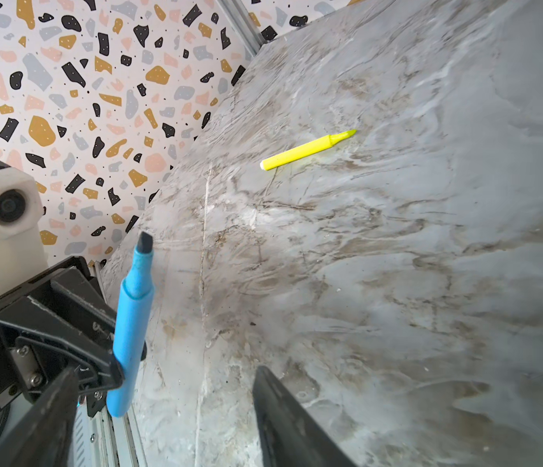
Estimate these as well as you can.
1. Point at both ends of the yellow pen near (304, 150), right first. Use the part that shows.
(356, 130) and (260, 167)
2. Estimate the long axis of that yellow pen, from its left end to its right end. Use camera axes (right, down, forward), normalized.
(0.87, -0.14, -0.48)
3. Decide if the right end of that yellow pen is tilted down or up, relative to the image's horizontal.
Up.
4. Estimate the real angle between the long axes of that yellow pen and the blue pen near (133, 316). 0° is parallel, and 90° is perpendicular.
54 degrees.
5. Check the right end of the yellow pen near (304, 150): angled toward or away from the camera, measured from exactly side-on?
Toward the camera.
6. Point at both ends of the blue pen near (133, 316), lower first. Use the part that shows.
(121, 417) and (144, 232)
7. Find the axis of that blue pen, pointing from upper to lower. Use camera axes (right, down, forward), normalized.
(-0.32, 0.86, 0.39)
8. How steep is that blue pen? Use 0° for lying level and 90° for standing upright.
35 degrees.
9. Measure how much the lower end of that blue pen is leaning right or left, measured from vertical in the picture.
7 degrees left.
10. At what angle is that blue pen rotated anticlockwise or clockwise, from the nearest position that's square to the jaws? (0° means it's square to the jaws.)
9 degrees clockwise.
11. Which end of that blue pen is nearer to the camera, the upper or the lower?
The upper end.
